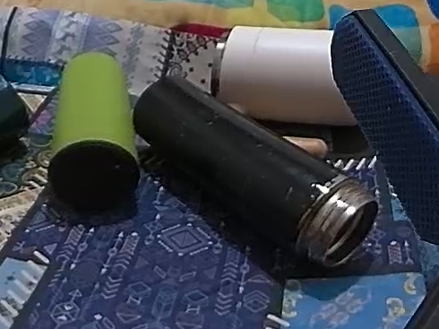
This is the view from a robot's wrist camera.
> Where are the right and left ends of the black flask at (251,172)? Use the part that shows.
(360,246) and (144,90)
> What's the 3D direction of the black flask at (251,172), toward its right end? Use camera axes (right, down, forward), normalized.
[0.63, 0.52, -0.58]
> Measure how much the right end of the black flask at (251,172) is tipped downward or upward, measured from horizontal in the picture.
Down by 36°
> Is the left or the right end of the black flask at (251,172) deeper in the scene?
Left
